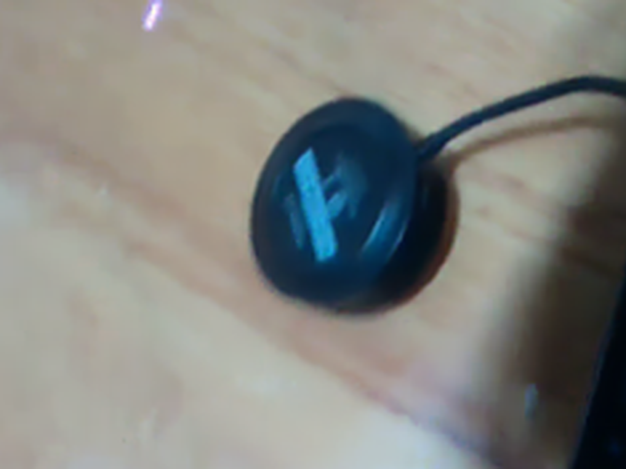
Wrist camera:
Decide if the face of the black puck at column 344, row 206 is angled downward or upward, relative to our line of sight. upward
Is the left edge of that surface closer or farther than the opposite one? farther
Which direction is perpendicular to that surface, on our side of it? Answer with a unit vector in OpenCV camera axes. x=-0.59, y=-0.33, z=-0.73
